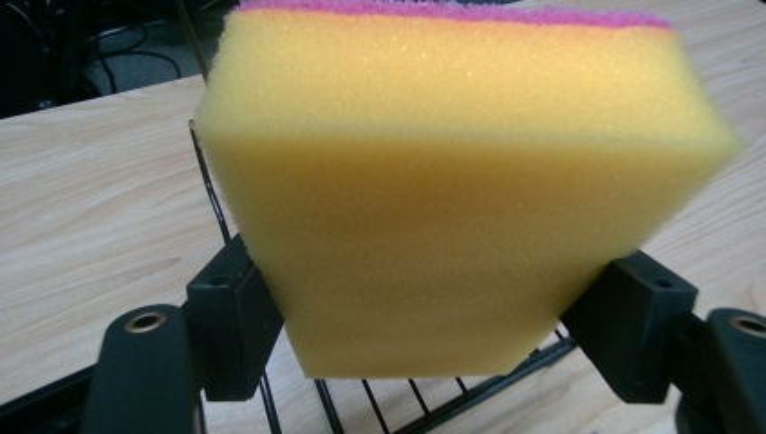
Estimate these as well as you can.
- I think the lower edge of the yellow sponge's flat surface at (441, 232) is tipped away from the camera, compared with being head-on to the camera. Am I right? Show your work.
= Normal (right, down, forward): x=0.01, y=0.81, z=-0.59
Result: Yes.
